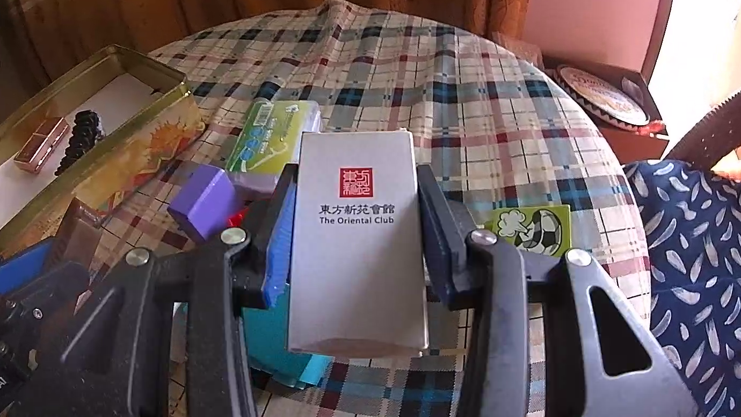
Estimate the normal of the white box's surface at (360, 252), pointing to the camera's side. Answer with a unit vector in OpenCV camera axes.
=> (-0.04, -0.34, -0.94)
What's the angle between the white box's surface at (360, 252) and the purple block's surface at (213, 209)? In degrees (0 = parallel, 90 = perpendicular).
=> 76 degrees.
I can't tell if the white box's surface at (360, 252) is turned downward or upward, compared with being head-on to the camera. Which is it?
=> Up.
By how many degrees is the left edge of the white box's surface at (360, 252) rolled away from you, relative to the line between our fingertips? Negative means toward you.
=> 5
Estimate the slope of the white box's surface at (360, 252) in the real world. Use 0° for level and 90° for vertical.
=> 15 degrees.
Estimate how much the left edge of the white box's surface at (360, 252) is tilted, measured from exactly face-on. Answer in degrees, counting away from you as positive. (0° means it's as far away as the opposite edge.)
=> 4
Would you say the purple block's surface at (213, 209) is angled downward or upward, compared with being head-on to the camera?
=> Down.
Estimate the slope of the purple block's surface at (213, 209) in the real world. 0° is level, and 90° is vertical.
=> 84 degrees.
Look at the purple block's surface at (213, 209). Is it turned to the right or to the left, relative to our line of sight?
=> Right.
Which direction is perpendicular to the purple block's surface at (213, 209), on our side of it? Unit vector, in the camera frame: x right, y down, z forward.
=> (0.94, 0.11, -0.33)
